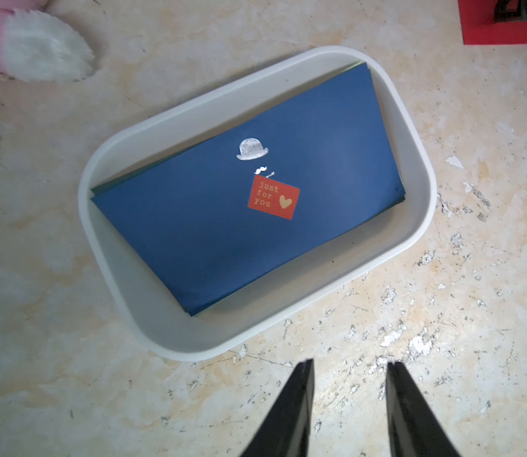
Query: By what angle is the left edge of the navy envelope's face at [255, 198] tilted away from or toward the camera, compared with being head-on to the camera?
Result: Away by 4°
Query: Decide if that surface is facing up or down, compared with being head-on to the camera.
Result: Down
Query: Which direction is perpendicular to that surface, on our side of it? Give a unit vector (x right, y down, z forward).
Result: (-0.03, 0.32, -0.95)
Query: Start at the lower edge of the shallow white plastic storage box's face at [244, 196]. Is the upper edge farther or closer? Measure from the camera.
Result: Closer
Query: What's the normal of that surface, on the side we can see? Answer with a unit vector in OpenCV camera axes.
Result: (-0.03, 0.32, -0.95)
